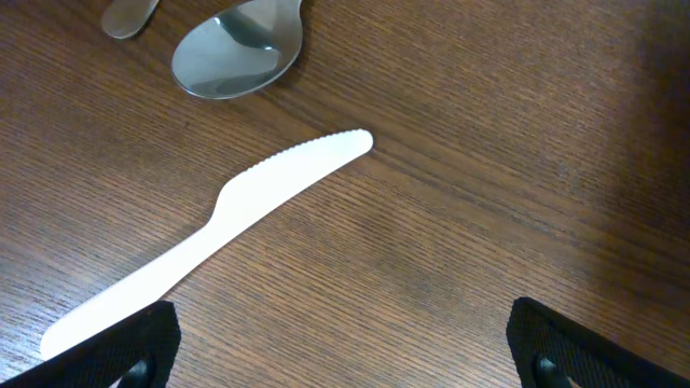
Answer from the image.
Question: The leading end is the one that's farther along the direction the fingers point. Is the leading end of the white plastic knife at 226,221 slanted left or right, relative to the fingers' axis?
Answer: Right

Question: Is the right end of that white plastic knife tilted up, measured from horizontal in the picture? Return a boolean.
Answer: True

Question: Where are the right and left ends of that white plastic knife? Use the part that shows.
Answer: 360,120 and 43,359

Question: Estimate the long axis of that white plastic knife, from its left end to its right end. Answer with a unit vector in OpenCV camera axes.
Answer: x=0.80, y=-0.60, z=0.02

